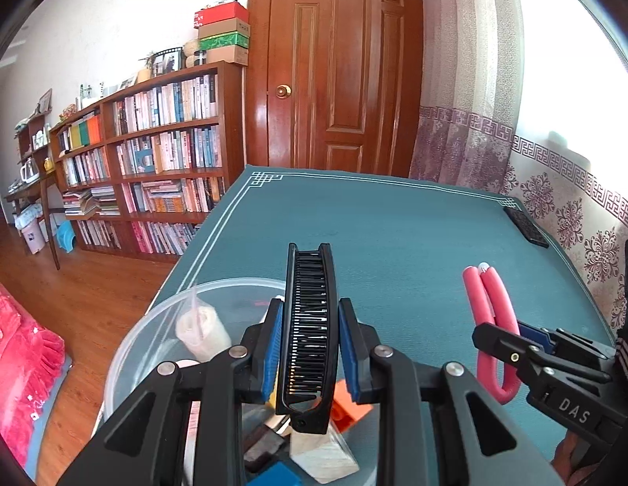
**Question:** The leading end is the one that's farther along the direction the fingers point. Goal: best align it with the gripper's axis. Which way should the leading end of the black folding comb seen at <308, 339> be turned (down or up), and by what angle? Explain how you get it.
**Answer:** Ends: upper <310, 243>; lower <307, 434>
Axis, lower to upper (right, down, forward): [0.00, -0.80, 0.60]
Fingers: [-0.03, -0.26, 0.97]
Result: Turn it down by 38°.

